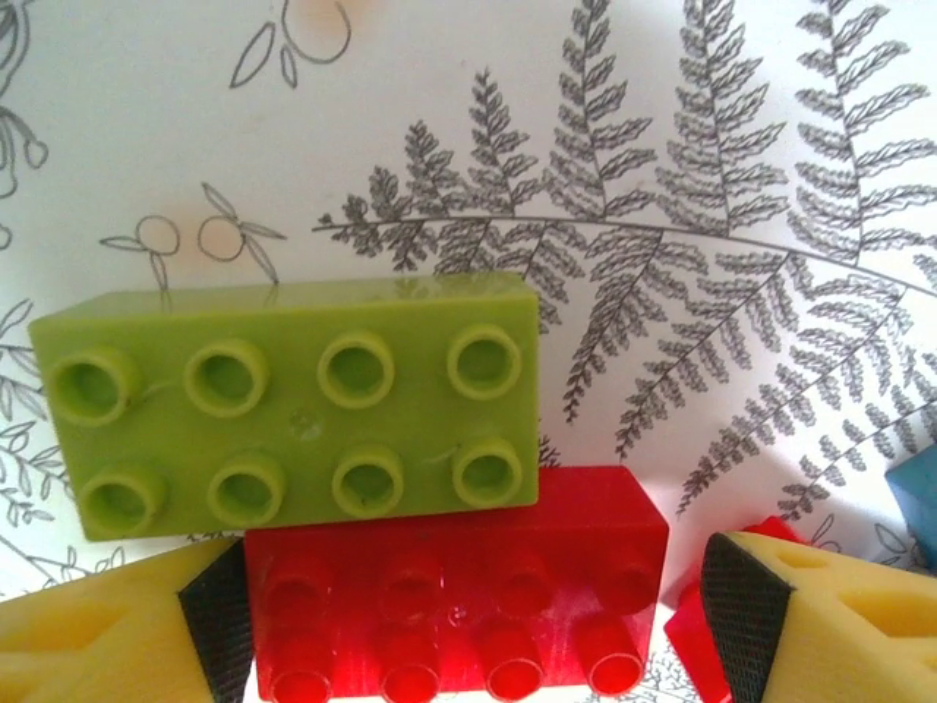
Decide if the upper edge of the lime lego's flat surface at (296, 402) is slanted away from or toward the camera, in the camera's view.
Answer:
toward
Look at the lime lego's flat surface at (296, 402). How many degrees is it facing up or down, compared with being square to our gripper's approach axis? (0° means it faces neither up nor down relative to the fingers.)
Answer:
10 degrees up
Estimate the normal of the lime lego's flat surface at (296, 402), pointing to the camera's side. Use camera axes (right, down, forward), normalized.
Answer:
x=0.09, y=0.27, z=-0.96
